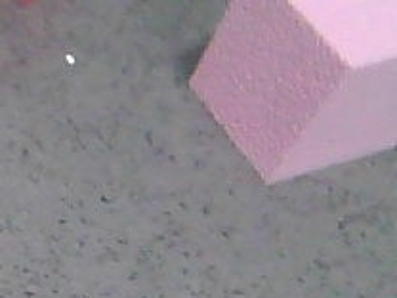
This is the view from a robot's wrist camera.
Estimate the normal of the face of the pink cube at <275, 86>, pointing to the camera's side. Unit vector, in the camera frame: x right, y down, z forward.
(-0.77, 0.22, -0.60)

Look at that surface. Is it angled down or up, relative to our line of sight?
Down

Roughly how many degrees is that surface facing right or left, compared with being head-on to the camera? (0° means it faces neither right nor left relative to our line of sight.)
Left by 48 degrees

